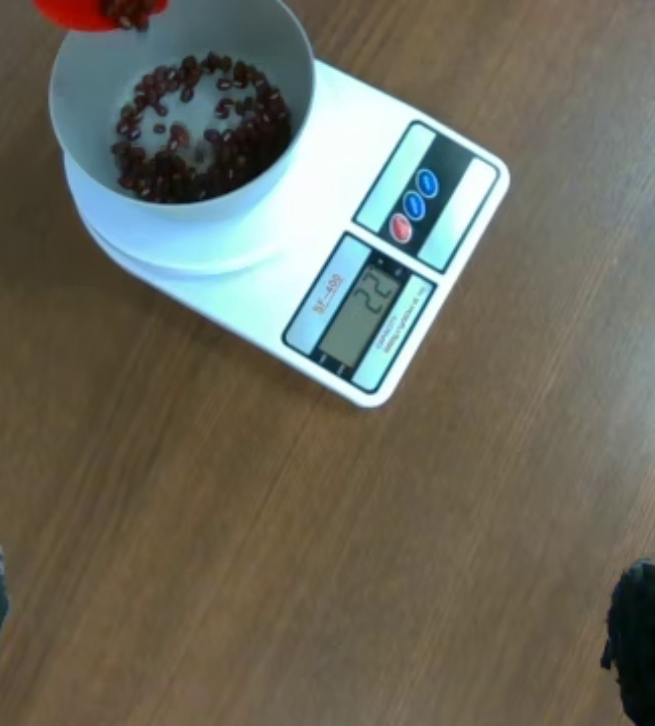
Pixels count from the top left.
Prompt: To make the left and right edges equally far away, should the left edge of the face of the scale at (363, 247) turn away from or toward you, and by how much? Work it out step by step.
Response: Normal (right, down, forward): [0.07, -0.14, -0.99]
Result: turn it away from me by 7°

